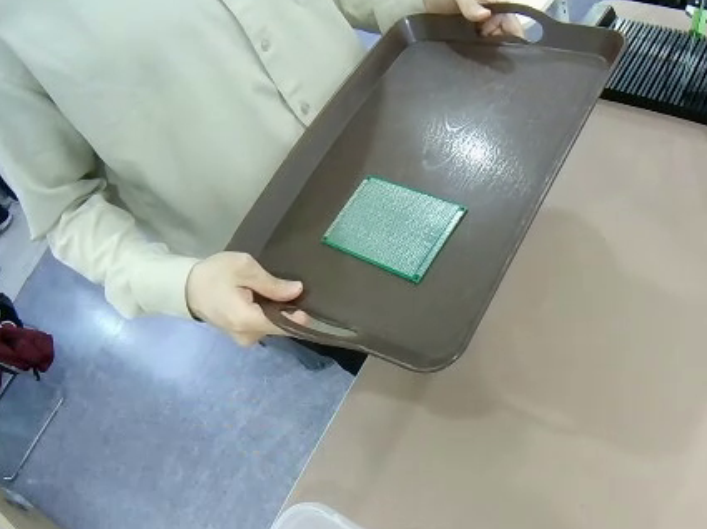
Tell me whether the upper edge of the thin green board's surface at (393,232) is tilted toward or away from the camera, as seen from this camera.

Away from the camera.

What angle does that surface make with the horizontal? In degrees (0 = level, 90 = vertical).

4 degrees.

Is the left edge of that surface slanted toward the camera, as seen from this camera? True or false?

False.

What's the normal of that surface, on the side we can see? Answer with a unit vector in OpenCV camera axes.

[-0.45, -0.50, -0.74]

